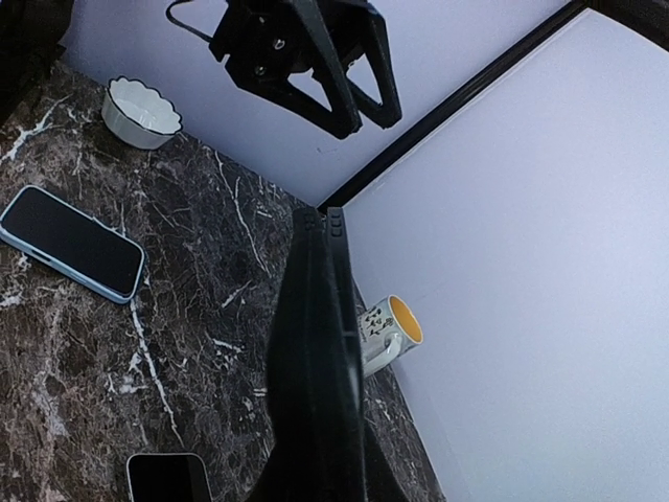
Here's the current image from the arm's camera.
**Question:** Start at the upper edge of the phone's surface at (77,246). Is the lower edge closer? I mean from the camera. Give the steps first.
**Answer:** Normal (right, down, forward): x=0.73, y=-0.58, z=-0.37
Result: yes

